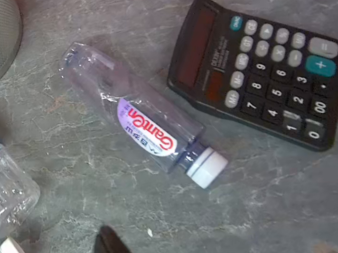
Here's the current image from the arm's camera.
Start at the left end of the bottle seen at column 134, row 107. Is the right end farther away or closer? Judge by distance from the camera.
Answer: closer
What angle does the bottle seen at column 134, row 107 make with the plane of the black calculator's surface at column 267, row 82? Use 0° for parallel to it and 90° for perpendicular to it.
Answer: 9 degrees
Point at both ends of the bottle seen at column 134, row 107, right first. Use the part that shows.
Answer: column 216, row 177 and column 67, row 49
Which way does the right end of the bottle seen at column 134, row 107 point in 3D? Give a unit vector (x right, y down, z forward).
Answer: [0.74, 0.64, -0.20]
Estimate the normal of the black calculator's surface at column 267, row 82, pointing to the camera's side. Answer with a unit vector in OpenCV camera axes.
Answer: [0.23, -0.32, -0.92]
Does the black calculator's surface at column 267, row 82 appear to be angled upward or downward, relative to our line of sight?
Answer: upward
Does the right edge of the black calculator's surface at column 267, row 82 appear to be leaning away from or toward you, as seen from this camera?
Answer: away from me
